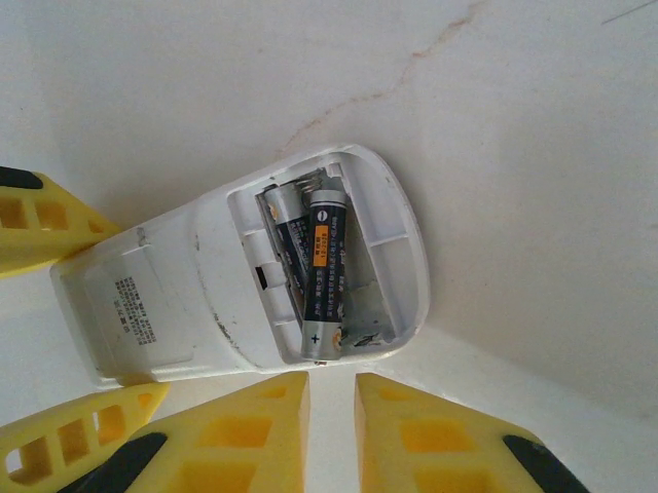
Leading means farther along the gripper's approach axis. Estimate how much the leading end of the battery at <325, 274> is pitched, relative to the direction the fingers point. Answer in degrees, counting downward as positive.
-65

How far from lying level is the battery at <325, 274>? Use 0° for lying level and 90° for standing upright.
11°.

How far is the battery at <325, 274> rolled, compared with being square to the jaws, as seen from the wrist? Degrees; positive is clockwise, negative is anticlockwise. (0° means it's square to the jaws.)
2

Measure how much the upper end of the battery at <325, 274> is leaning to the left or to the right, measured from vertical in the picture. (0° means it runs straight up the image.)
3° right.

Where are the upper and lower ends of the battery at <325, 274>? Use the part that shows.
<329, 190> and <322, 360>

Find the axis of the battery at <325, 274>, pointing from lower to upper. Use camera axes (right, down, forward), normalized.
x=0.04, y=-1.00, z=-0.03

